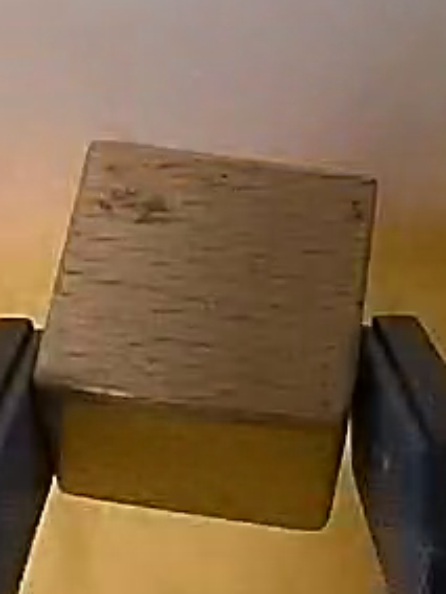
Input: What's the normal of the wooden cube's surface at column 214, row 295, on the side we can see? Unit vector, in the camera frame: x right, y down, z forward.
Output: x=0.05, y=-0.57, z=-0.82
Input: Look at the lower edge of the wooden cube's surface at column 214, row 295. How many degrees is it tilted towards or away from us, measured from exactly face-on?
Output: towards by 35 degrees
